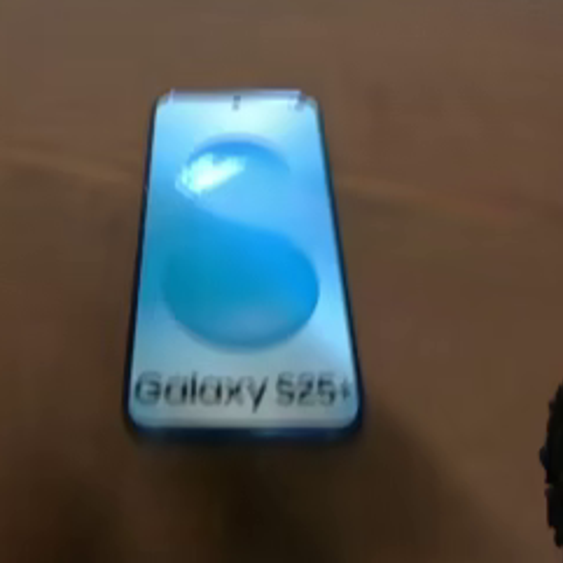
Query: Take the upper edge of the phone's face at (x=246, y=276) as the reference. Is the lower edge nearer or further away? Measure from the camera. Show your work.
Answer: Normal (right, down, forward): [0.09, -0.60, -0.80]
Result: Nearer
